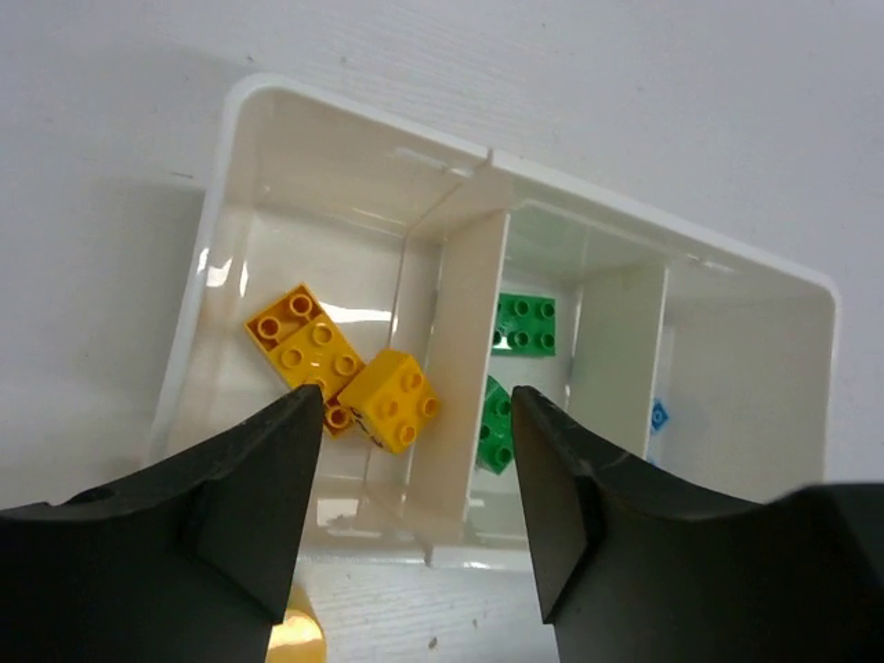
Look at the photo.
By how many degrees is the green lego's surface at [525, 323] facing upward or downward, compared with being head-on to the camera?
upward by 6 deg
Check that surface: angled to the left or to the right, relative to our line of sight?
to the right
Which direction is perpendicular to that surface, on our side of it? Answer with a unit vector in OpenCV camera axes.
(0.40, -0.08, -0.92)
